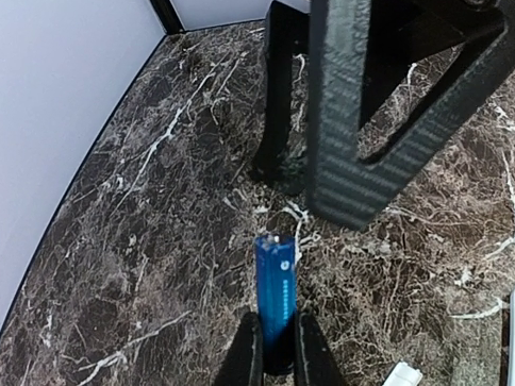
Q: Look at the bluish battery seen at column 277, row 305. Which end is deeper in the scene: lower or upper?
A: the lower end
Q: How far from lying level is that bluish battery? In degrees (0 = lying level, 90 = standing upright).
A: 37°
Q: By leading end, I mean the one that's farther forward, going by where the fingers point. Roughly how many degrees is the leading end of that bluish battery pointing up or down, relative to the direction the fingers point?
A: 61° up
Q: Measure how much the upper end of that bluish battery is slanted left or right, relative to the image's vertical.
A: 0°
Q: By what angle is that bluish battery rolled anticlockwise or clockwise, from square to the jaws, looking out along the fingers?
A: 1° clockwise
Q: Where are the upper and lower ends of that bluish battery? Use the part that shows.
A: column 277, row 235 and column 277, row 374
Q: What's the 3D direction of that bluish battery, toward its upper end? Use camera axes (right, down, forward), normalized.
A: (0.00, -1.00, -0.08)
